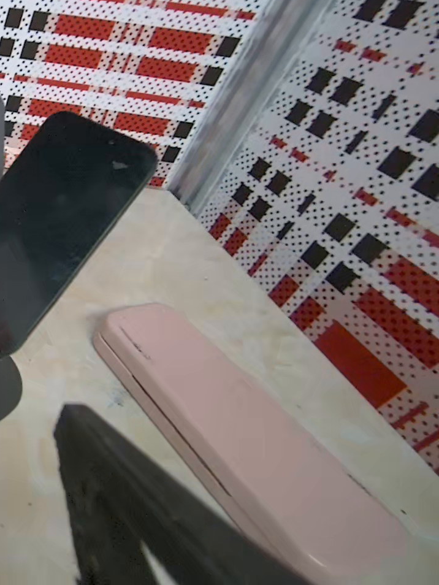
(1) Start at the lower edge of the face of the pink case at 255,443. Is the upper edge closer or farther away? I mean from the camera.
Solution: farther away
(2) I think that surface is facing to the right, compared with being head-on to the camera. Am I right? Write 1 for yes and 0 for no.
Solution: 1
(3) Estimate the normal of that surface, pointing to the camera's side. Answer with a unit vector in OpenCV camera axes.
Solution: (0.46, -0.71, -0.54)
